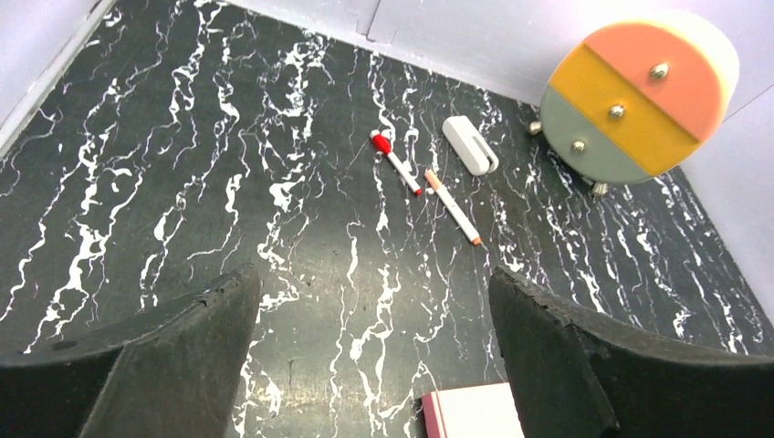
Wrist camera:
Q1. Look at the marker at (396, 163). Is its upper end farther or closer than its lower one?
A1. Farther

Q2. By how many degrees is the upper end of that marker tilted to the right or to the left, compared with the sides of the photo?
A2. Left by 37°

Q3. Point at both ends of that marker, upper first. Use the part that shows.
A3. (372, 131) and (419, 194)

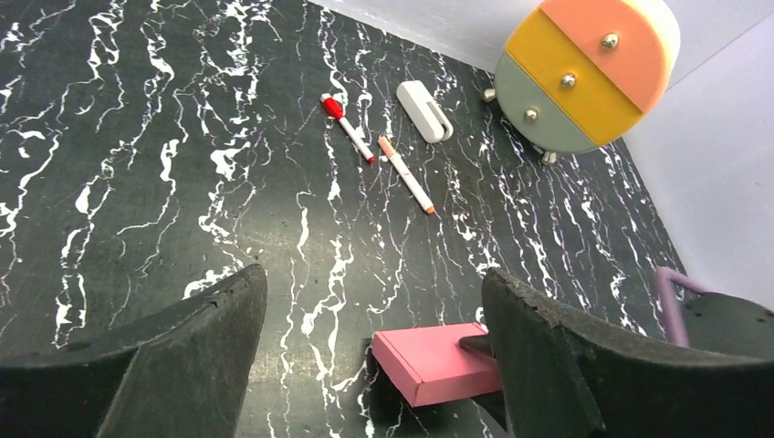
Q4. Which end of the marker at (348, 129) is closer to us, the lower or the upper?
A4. Lower

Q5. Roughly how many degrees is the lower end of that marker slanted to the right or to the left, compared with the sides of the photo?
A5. Right by 36°

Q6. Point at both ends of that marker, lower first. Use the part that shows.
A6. (373, 162) and (323, 94)

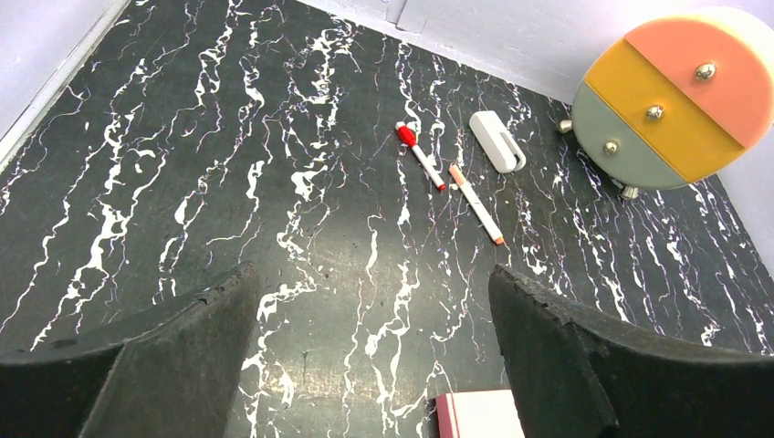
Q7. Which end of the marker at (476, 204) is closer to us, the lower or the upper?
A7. Lower

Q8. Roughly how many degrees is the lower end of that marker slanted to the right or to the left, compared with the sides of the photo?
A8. Right by 33°

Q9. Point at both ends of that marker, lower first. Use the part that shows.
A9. (502, 244) and (451, 166)

